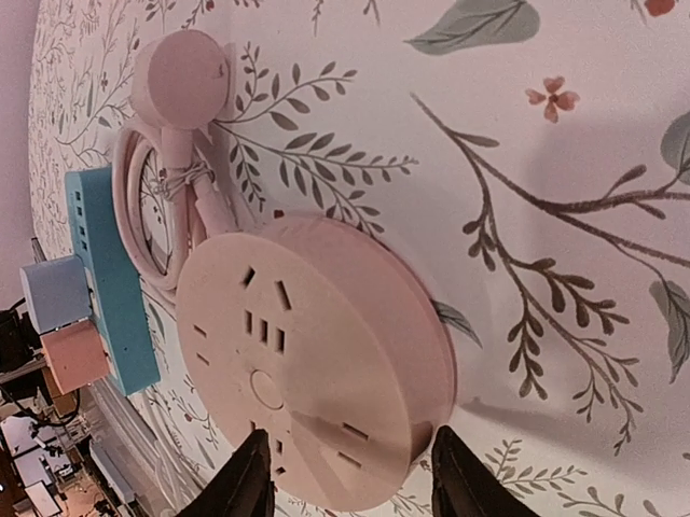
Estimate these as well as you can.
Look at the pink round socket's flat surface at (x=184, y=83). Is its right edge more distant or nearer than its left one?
More distant

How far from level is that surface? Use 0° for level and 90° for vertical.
87 degrees

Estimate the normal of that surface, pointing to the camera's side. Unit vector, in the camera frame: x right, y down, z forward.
x=0.79, y=0.26, z=-0.56

